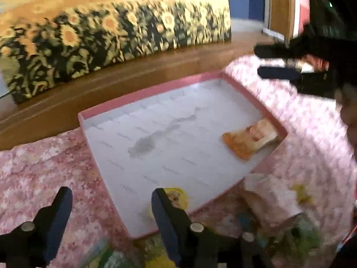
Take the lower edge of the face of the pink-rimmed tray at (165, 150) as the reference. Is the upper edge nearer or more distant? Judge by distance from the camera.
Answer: more distant
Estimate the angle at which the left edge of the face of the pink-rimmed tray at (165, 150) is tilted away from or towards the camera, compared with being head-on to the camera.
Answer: 8 degrees towards the camera
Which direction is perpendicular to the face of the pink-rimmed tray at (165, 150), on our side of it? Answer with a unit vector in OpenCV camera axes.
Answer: x=0.15, y=-0.67, z=-0.73
